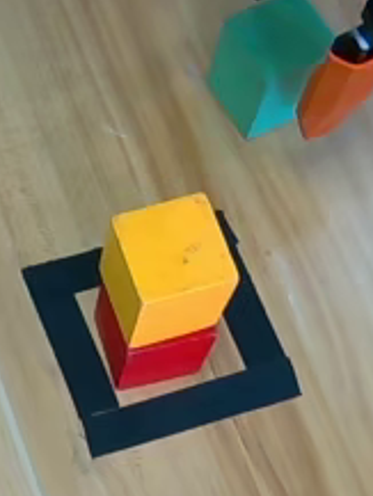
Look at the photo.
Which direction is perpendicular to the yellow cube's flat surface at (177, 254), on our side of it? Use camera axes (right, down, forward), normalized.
x=0.17, y=-0.53, z=-0.83
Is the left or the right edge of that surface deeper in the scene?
The right edge.
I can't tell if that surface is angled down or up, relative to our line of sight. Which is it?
Up.
